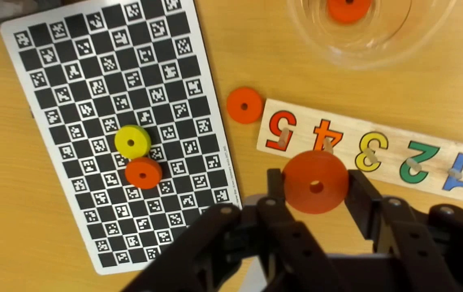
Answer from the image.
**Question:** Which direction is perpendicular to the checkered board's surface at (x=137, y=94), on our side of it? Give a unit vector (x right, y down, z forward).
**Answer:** x=-0.17, y=0.27, z=-0.95

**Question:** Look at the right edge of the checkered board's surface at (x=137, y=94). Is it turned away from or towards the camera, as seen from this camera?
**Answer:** Towards.

